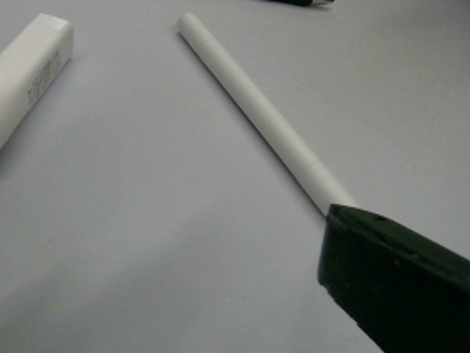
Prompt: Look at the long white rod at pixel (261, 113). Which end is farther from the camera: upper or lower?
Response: the upper end

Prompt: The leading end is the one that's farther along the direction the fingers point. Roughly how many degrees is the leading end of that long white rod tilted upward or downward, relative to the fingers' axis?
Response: upward by 42 degrees

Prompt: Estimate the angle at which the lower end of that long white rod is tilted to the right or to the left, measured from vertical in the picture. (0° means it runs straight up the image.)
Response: to the right by 40 degrees

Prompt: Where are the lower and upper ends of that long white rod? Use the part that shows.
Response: (344, 213) and (180, 17)

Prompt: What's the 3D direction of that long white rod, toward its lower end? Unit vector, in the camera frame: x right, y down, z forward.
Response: x=0.52, y=0.77, z=-0.38

